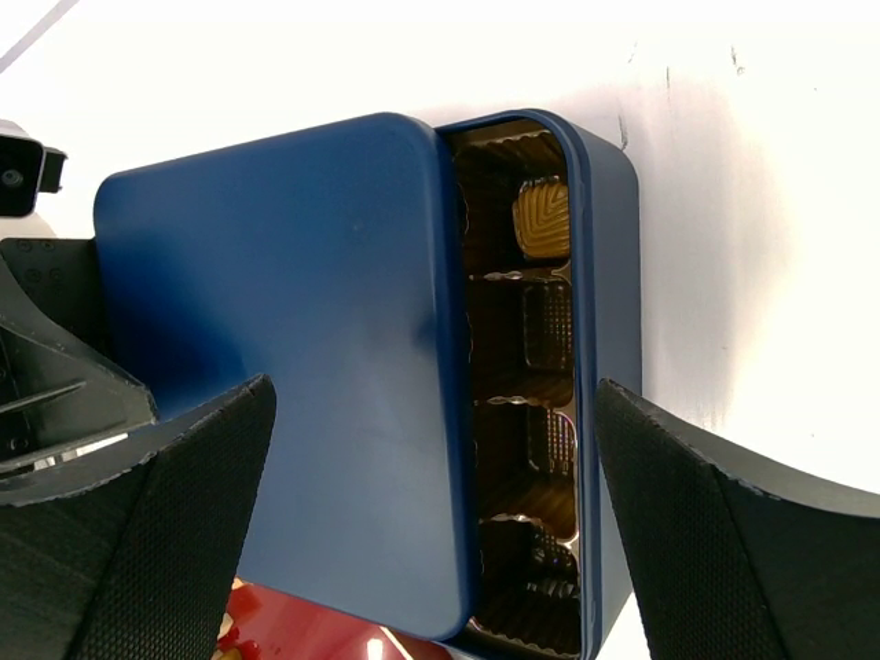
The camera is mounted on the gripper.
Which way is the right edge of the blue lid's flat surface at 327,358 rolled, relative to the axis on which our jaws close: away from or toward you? toward me
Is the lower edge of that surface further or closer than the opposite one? further
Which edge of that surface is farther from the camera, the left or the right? the left edge
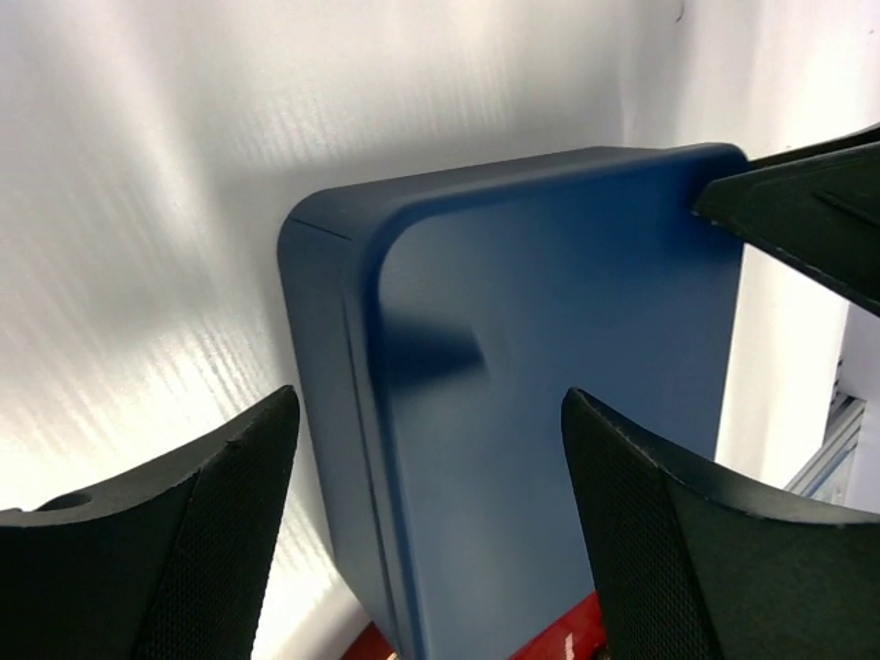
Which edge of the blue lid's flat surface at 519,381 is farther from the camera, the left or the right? the right edge
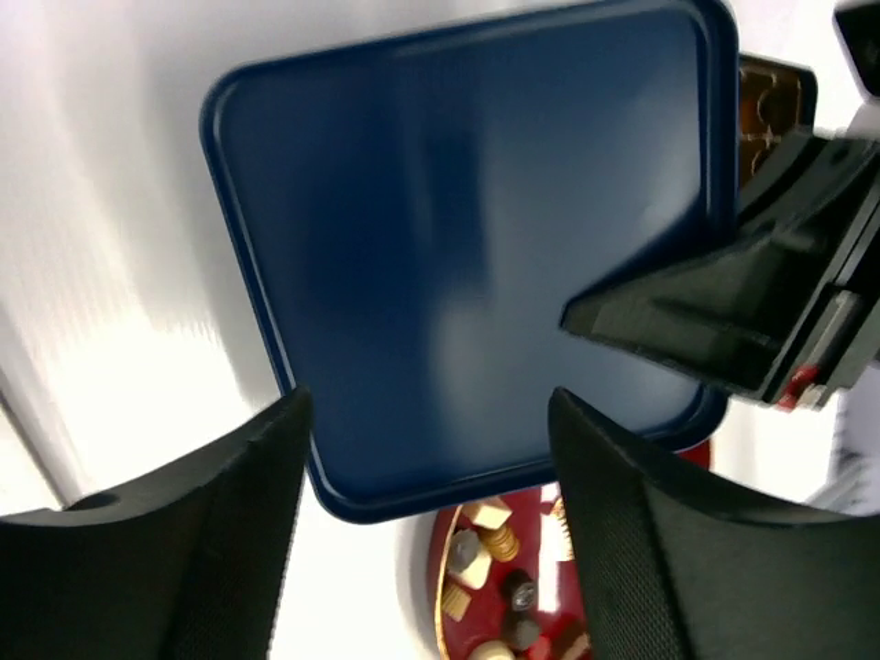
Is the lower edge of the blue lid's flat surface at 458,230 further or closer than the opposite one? further
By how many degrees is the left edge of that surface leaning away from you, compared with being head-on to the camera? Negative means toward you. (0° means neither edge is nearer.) -9
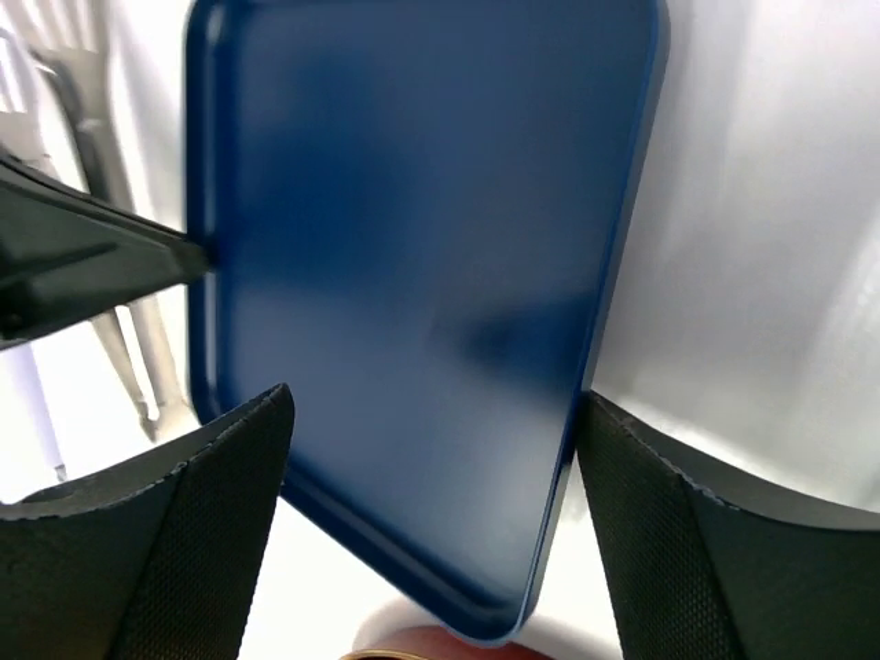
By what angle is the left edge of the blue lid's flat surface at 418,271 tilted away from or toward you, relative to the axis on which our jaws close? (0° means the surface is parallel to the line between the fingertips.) 37 degrees away from me
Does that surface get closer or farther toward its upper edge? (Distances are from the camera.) closer
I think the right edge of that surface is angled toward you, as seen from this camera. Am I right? yes
